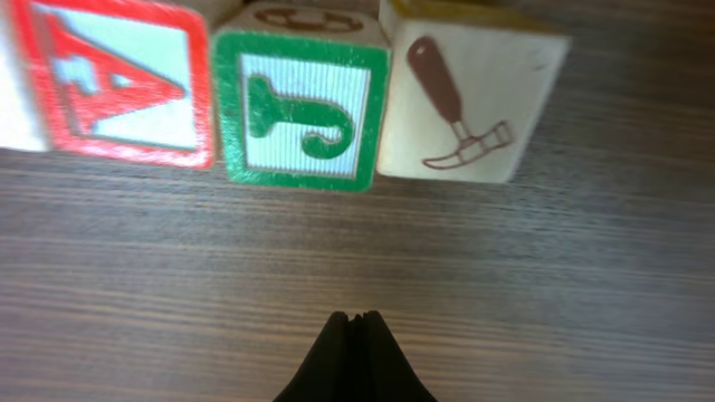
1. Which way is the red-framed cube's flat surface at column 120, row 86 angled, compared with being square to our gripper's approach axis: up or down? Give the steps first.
Normal (right, down, forward): x=0.04, y=0.59, z=-0.80
Fingers: x=0.00, y=-0.44, z=0.90
Result: down
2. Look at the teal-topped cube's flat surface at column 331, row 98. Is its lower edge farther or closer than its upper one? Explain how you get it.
Normal (right, down, forward): x=0.03, y=0.61, z=-0.80
Result: farther
